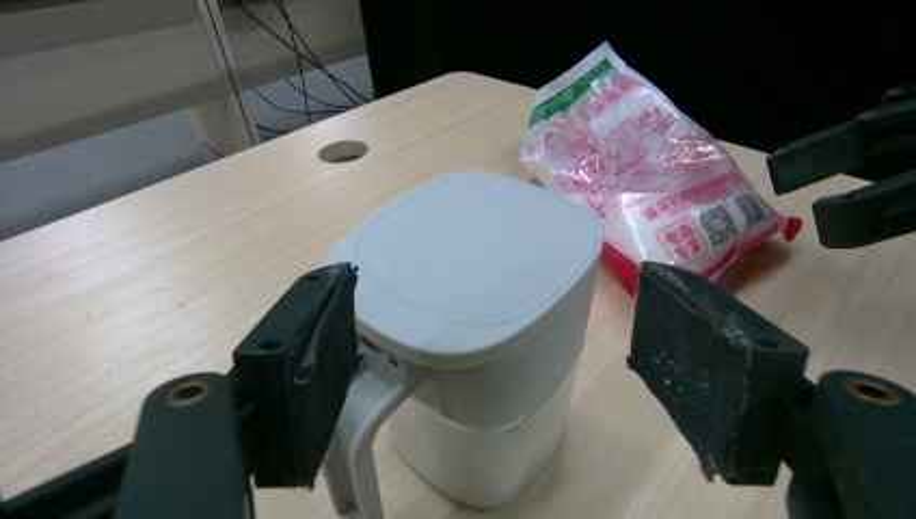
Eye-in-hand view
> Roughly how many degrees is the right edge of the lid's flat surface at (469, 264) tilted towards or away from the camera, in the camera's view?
towards by 2 degrees
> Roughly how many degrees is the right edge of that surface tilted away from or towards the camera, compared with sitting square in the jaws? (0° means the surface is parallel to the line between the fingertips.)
towards by 3 degrees
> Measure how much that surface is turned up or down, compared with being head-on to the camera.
up by 48 degrees
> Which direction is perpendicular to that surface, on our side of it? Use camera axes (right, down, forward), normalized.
x=-0.04, y=-0.75, z=-0.65
